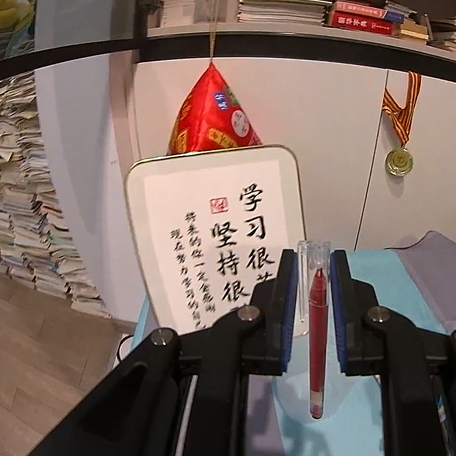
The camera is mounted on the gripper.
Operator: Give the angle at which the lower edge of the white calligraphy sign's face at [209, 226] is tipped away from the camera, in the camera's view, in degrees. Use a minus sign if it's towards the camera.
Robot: 10
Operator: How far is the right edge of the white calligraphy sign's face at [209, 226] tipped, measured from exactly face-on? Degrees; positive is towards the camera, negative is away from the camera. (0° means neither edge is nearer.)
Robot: -5
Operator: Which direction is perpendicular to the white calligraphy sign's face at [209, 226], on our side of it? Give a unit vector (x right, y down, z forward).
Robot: (0.15, 0.17, -0.97)
